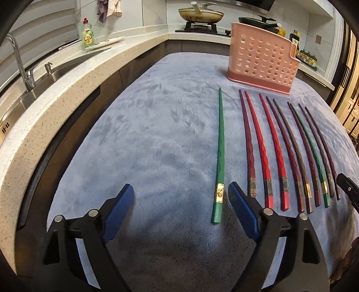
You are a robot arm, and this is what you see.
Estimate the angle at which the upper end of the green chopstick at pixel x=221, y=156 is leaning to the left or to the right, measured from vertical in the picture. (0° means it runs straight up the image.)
2° to the right

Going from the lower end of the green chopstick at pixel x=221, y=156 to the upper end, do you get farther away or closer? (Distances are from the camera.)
farther away

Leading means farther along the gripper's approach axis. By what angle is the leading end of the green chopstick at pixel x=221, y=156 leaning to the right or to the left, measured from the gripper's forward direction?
14° to the right

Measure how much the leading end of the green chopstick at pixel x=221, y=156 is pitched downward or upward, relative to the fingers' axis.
35° upward

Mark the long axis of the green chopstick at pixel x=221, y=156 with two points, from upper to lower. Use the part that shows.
x=219, y=87 and x=215, y=224

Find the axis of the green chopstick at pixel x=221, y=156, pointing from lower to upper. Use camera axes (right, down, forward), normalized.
[0.21, -0.75, 0.62]

